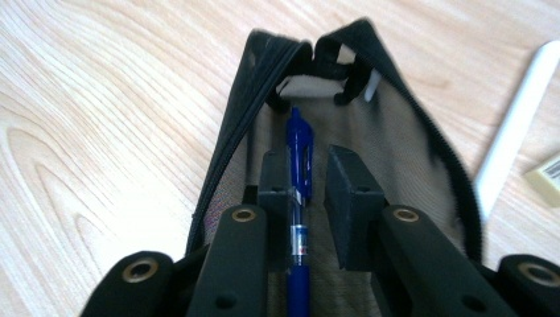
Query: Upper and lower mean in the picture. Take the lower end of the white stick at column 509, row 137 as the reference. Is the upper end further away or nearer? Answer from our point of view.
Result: further away
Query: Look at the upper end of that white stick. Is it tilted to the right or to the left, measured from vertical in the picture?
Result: to the right
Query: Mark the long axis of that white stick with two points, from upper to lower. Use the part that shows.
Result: column 552, row 40 and column 474, row 220
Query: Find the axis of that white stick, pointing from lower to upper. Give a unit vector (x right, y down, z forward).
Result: [0.55, -0.78, 0.28]
